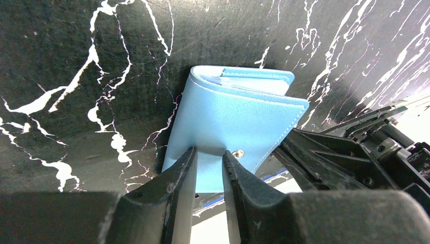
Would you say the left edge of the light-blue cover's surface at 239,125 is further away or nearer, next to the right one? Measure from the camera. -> nearer
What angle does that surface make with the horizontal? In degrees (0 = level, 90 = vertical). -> 20°
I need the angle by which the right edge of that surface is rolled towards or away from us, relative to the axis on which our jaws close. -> away by 8°
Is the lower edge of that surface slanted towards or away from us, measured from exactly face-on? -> away
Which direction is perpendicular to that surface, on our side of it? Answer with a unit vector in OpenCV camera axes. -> (0.14, 0.72, -0.68)
